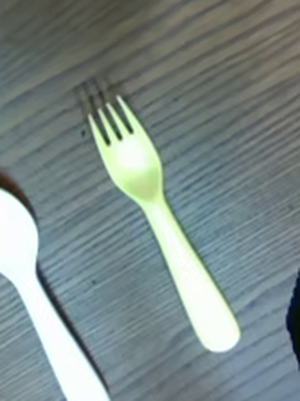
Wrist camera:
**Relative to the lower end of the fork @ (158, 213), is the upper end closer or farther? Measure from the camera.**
closer

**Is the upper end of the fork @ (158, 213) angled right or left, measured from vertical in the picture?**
left

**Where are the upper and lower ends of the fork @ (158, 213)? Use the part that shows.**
(98, 92) and (227, 350)

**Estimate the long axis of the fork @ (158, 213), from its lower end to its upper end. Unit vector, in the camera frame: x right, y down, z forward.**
[-0.38, -0.78, -0.49]

